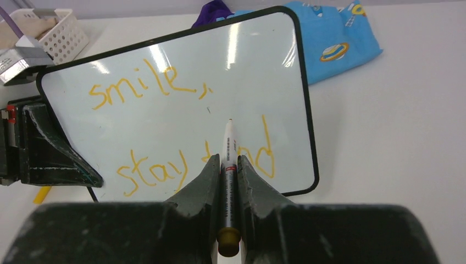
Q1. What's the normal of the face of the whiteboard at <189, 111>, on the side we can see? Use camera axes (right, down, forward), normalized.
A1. x=-0.07, y=0.38, z=-0.92

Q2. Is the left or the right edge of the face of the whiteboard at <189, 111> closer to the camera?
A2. The right edge.

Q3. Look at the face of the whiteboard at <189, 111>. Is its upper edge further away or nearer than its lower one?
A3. Nearer.

